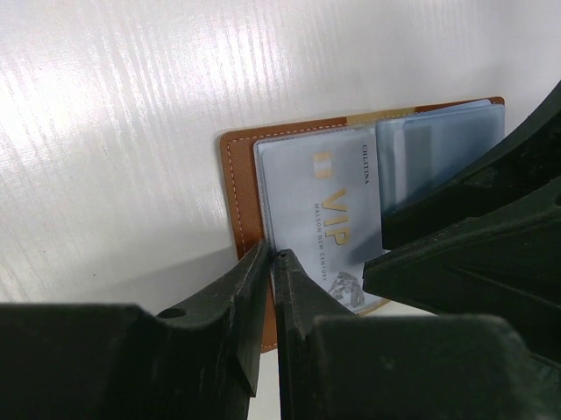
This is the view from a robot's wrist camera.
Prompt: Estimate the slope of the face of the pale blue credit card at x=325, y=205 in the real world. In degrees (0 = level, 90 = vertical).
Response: 5 degrees

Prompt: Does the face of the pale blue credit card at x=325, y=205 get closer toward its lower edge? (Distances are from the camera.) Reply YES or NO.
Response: NO

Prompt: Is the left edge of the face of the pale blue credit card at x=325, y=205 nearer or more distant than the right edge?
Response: Nearer

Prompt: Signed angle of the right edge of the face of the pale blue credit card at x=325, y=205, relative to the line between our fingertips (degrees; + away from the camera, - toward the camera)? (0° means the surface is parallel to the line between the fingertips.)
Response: 19

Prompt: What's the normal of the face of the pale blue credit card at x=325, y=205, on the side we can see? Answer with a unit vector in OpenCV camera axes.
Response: [0.32, 0.18, -0.93]

